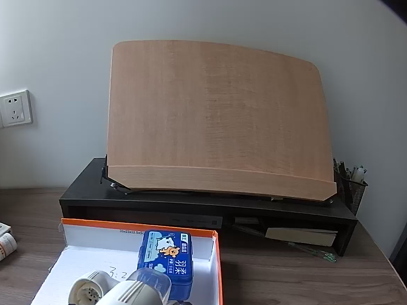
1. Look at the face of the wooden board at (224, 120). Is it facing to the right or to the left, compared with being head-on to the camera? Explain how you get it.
Normal (right, down, forward): (0.13, -0.23, -0.96)
Result: right
